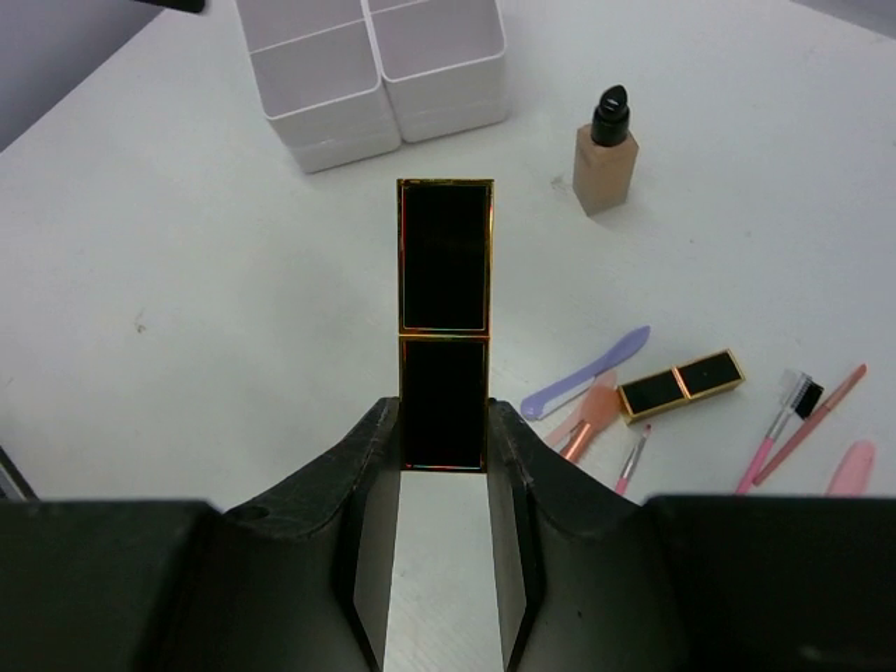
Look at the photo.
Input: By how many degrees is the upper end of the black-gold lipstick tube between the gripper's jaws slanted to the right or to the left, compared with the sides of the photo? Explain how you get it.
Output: Ends: upper <443, 179>; lower <446, 469>
Result: 1° left
